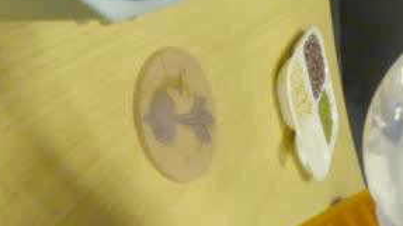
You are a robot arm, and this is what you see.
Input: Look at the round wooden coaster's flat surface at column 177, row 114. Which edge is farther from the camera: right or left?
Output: right
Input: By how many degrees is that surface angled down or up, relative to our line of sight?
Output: up by 3 degrees
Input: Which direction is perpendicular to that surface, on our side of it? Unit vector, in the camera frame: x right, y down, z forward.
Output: x=0.84, y=-0.04, z=-0.55
